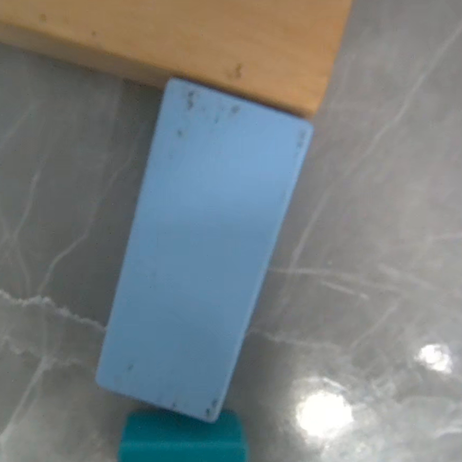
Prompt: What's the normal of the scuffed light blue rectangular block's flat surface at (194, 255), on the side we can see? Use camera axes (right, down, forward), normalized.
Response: (0.11, 0.05, -0.99)

